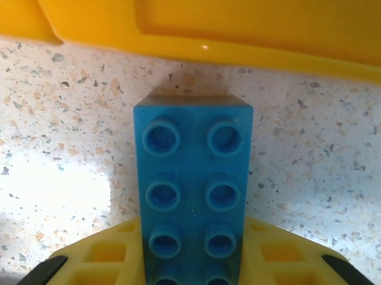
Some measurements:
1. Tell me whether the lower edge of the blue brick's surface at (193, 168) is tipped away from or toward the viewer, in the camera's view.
away from the viewer
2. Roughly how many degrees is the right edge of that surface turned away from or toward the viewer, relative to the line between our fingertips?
away from the viewer by 1 degree
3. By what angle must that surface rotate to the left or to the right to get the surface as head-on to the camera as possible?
turn it to the left by 2 degrees
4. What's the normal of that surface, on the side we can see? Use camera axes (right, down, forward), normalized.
x=0.02, y=0.30, z=-0.95
